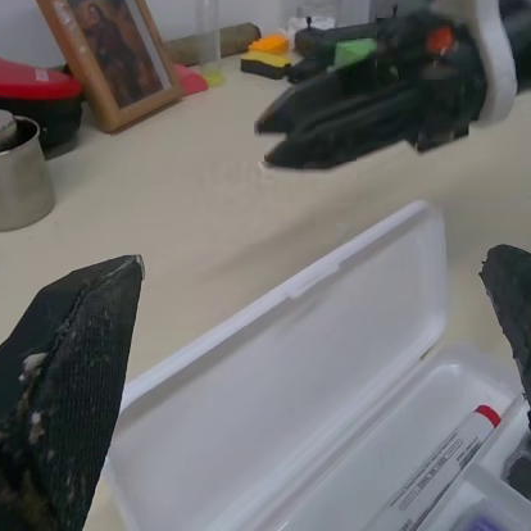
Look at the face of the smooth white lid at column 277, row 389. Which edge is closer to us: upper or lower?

the upper edge

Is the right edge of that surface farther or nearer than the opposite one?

farther

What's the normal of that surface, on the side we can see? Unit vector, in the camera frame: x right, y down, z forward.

[0.65, 0.34, -0.68]

